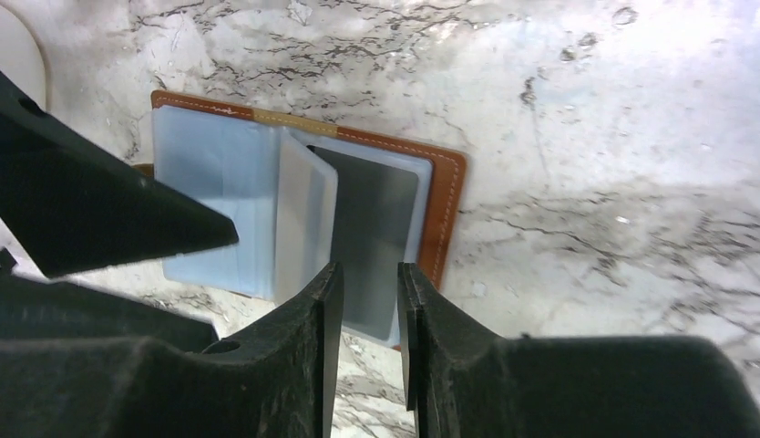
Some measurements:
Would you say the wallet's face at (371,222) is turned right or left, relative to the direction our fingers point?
Left.
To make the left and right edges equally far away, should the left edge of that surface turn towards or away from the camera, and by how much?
Turn it towards the camera by 20°.
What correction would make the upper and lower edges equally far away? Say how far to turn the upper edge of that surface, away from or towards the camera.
Turn it away from the camera by 20°.
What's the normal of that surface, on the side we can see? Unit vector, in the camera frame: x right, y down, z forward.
[-0.31, 0.32, -0.90]
